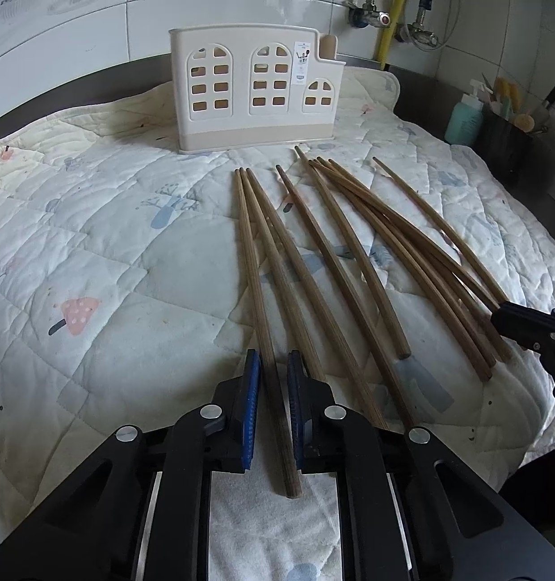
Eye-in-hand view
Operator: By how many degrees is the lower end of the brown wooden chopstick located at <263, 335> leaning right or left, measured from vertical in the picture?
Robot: Right by 10°.
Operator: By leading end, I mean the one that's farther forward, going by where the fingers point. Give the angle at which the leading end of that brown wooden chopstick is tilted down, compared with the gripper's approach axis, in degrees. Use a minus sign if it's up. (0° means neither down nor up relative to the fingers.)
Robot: -38
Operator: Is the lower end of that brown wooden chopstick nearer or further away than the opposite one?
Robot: Nearer.
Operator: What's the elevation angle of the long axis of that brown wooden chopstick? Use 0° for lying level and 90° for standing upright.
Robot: 1°.
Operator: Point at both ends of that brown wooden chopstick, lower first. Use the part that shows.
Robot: <295, 497> and <236, 169>
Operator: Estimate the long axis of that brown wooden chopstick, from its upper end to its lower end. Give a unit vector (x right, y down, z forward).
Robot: x=0.18, y=0.80, z=-0.58
